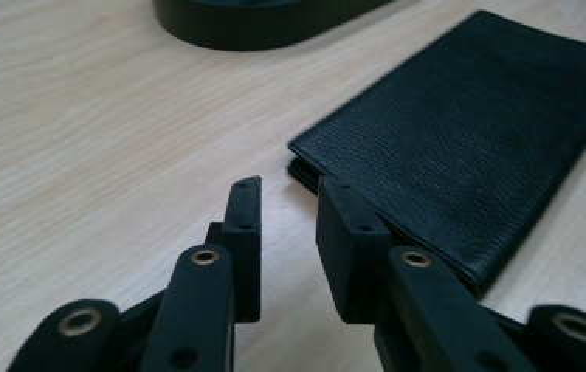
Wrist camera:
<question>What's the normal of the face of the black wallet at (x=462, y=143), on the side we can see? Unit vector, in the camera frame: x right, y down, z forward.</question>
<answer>(0.07, -0.60, -0.80)</answer>
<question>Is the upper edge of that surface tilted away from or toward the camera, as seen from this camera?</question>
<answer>away</answer>
